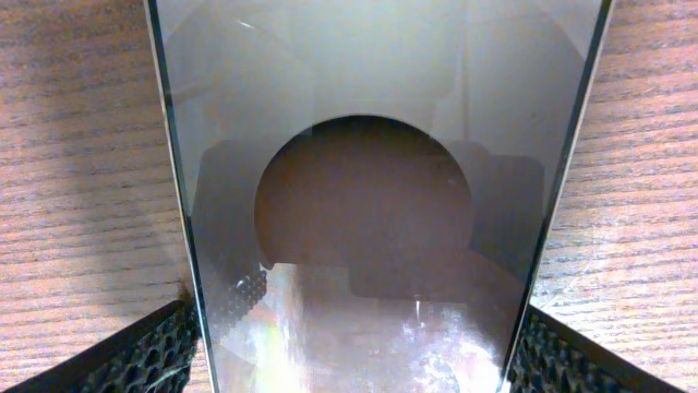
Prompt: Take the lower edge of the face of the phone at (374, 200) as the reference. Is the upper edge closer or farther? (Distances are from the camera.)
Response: closer

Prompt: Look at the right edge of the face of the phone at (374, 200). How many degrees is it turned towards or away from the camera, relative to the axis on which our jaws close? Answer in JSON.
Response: {"direction": "none", "degrees": 0}

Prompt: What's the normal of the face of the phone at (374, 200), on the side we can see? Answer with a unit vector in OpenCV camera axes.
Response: x=-0.02, y=0.37, z=-0.93

